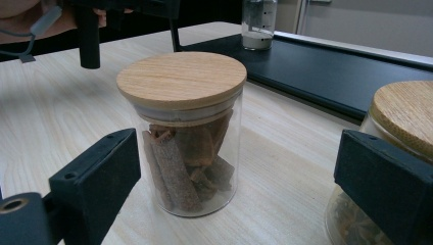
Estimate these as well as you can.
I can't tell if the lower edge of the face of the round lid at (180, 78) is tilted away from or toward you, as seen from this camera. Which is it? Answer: Toward.
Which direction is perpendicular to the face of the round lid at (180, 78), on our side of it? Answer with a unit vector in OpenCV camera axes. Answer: [-0.01, -0.82, -0.57]
